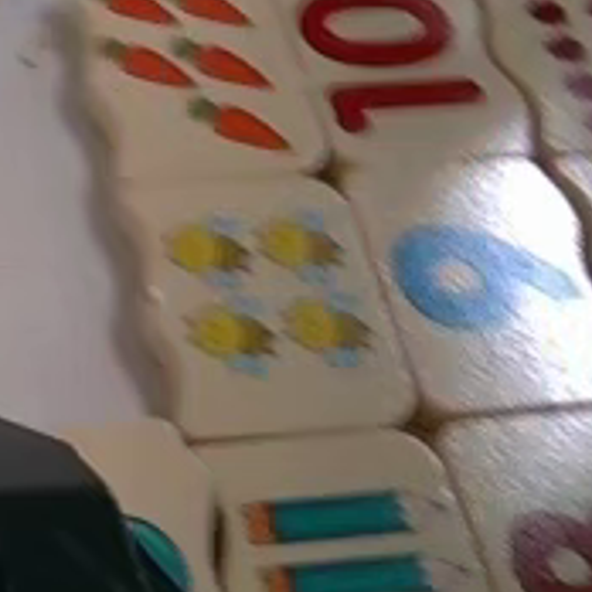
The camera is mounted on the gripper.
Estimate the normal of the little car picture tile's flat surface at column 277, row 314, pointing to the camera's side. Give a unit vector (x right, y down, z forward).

(0.30, -0.54, -0.79)

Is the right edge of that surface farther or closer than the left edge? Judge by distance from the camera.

Farther

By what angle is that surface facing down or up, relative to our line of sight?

Up by 34 deg

